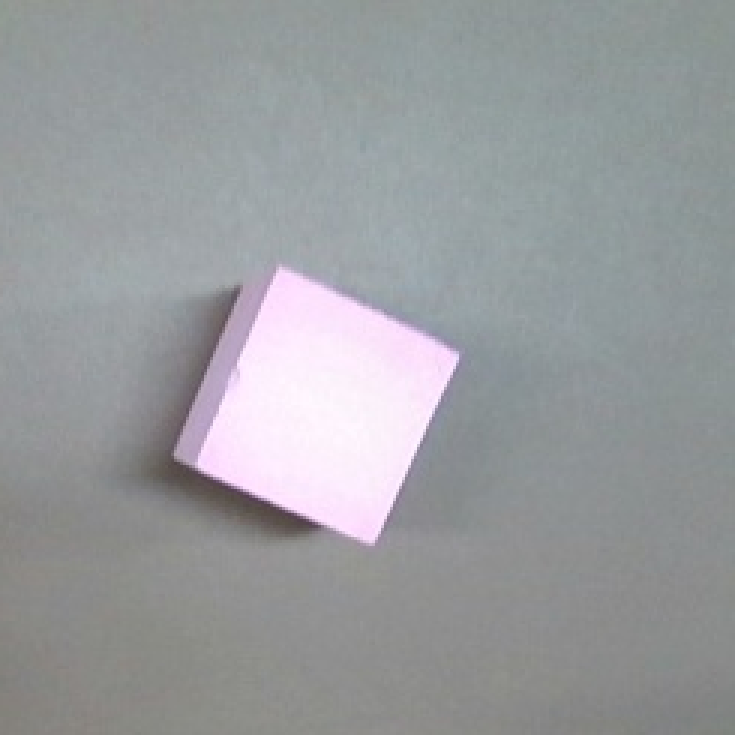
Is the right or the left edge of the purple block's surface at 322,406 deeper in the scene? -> Right.
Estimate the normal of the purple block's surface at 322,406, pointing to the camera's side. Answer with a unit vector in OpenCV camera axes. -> x=0.26, y=0.00, z=-0.97
